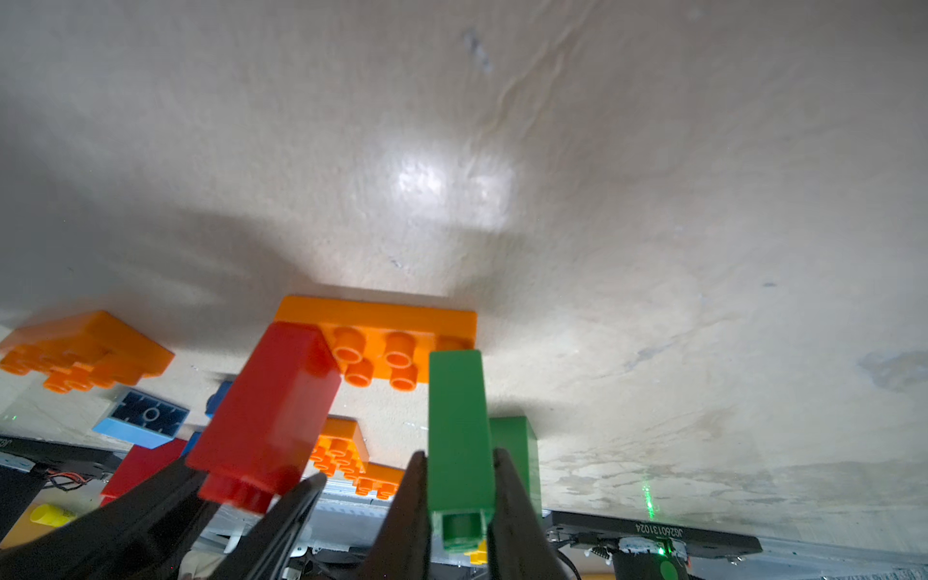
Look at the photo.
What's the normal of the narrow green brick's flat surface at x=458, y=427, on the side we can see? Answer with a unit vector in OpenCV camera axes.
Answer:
(0.04, -0.63, -0.78)
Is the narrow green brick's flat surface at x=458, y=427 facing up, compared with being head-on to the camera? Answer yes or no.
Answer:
Yes.
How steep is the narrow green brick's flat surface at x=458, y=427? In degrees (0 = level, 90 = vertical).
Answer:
87 degrees.
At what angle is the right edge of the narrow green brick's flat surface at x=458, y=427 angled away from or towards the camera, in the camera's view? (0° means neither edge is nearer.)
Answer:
Away by 2 degrees.
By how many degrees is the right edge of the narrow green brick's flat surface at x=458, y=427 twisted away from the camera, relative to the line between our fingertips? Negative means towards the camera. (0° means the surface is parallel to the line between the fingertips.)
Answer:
1
